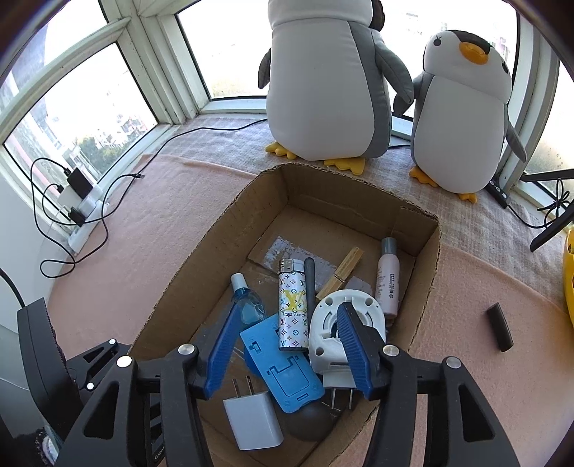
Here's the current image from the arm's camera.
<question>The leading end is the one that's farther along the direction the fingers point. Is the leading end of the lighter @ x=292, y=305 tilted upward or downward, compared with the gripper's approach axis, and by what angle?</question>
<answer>Upward by 35°</answer>
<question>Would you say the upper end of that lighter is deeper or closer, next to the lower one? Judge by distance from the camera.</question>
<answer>Deeper</answer>
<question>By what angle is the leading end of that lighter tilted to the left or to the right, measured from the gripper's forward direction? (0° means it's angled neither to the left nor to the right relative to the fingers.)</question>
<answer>0°</answer>
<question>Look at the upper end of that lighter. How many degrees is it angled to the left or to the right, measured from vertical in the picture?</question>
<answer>To the left by 1°</answer>
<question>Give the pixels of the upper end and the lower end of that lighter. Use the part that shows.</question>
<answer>x=291, y=258 and x=293, y=351</answer>
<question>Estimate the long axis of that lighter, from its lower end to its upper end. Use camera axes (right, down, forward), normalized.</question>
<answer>(0.00, -0.71, 0.70)</answer>
